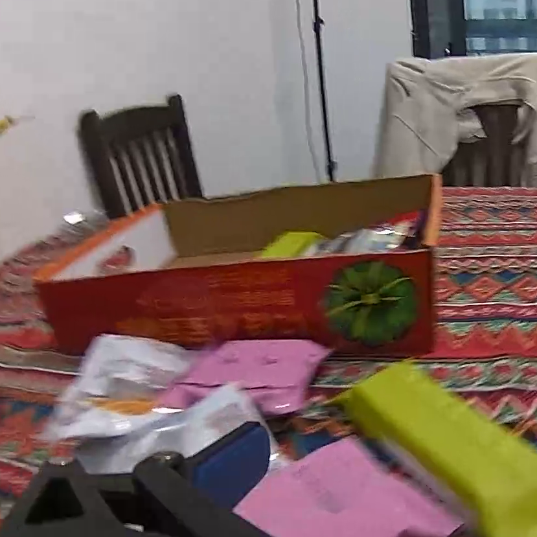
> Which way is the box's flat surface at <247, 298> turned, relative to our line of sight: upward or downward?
down
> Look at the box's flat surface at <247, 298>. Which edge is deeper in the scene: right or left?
left
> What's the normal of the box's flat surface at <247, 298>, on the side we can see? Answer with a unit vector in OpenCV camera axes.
(-0.32, 0.41, -0.86)
